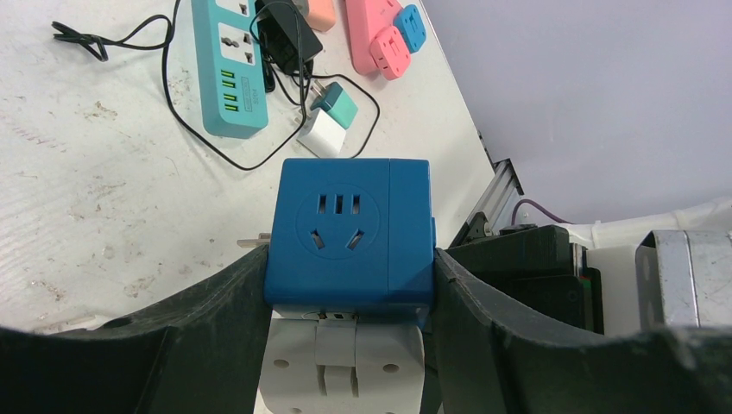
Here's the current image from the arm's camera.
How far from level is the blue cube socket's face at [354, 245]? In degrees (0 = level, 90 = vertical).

49°

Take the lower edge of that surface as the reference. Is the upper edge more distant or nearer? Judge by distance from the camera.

More distant

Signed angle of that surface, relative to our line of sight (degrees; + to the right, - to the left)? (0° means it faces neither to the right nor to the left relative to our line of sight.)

-3

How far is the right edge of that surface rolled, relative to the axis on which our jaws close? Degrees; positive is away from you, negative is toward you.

-1

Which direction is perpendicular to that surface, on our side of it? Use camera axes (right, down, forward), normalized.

[-0.02, -0.48, -0.88]

